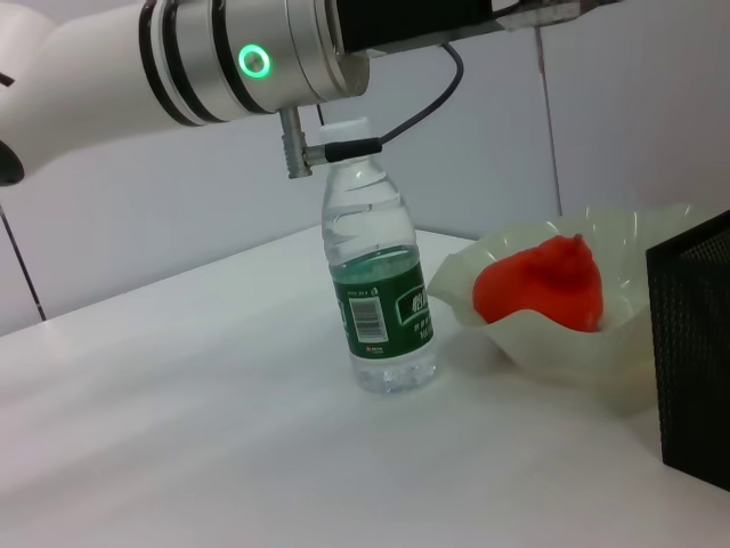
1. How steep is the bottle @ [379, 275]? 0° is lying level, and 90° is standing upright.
84 degrees.
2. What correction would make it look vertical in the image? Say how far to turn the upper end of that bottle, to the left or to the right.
Turn it to the right by 12 degrees.
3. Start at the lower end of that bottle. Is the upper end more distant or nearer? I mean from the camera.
Nearer.
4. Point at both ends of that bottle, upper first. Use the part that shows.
[354, 159] and [404, 391]
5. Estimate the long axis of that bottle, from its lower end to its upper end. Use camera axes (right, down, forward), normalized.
x=-0.21, y=-0.95, z=-0.22
